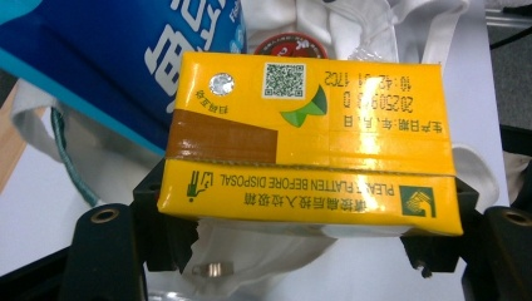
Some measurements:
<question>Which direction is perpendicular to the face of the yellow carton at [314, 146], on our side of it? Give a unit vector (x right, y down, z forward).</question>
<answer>(-0.02, -0.28, -0.96)</answer>
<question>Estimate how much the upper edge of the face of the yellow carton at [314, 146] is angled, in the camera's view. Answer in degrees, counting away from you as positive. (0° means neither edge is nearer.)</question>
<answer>17</answer>
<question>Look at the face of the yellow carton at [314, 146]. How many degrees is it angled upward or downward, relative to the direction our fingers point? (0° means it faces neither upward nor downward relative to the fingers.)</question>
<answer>34° upward</answer>
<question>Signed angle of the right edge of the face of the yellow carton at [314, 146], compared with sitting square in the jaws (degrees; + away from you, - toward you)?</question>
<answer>-1</answer>
